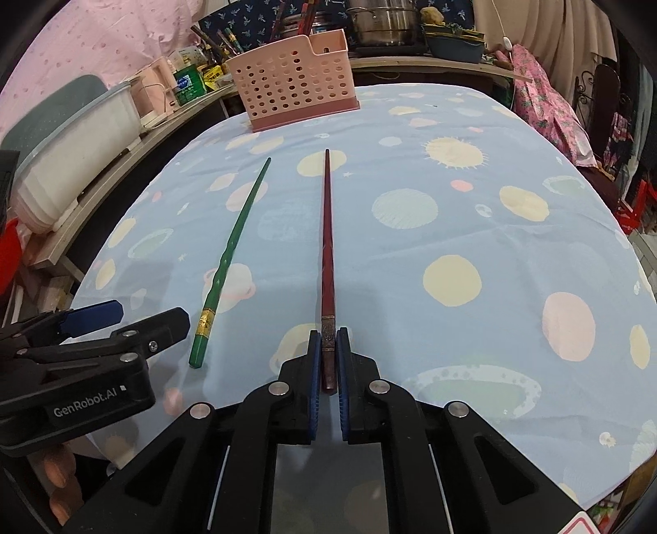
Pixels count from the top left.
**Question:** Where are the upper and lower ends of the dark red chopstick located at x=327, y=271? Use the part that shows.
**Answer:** x=326, y=149 and x=329, y=394

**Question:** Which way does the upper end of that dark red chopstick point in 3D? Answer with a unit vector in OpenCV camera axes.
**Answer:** [-0.01, -0.76, 0.66]

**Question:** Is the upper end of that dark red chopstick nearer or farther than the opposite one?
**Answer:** farther

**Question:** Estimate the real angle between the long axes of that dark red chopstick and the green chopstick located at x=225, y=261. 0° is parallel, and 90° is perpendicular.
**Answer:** 4 deg

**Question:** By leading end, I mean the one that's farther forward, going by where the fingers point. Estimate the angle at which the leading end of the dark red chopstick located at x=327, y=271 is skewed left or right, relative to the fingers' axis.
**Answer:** left by 1 deg

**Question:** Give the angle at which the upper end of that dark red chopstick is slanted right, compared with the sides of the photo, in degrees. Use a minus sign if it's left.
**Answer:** -1

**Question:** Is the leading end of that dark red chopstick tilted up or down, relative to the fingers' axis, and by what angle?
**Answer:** up by 36 deg

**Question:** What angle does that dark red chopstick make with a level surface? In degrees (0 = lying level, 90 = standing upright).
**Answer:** 2 deg

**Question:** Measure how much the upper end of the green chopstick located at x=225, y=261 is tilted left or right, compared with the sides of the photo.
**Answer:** right by 20 deg

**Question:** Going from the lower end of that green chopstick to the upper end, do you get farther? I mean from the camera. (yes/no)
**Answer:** yes

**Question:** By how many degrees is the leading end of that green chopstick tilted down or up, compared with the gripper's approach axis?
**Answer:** up by 39 deg

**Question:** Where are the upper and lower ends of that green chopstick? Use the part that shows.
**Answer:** x=270, y=157 and x=194, y=368

